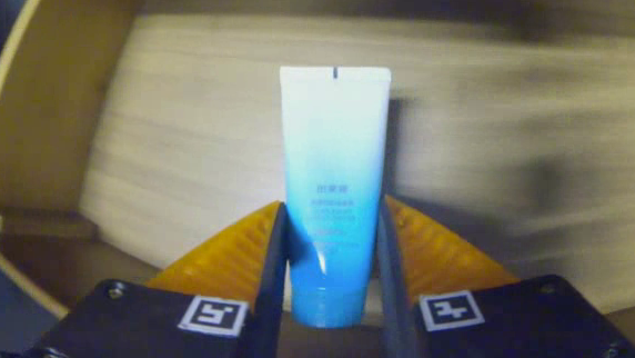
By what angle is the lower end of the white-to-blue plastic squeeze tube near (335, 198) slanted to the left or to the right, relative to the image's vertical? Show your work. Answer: Ends: lower (327, 327); upper (343, 66)
Result: To the left by 4°.
